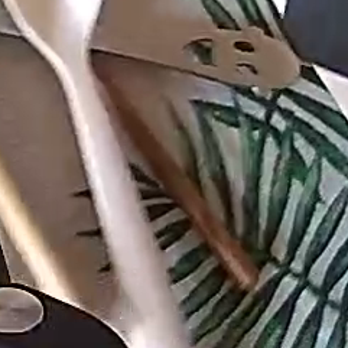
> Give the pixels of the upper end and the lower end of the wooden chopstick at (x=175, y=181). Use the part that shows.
(x=95, y=74) and (x=254, y=287)
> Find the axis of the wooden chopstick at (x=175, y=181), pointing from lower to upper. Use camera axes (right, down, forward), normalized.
(-0.61, -0.79, 0.10)
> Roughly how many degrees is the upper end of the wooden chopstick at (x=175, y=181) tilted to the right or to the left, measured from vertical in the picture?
37 degrees left
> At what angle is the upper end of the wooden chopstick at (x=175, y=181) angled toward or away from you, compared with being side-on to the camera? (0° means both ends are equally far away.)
5 degrees away
